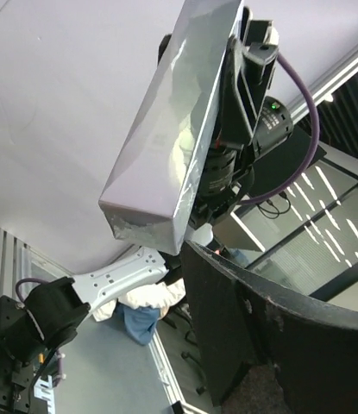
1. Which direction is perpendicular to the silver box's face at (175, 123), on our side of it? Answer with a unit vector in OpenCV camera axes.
[0.05, -0.45, -0.89]
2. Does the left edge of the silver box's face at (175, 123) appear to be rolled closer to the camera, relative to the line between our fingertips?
No
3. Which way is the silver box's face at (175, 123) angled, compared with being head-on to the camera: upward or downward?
Upward
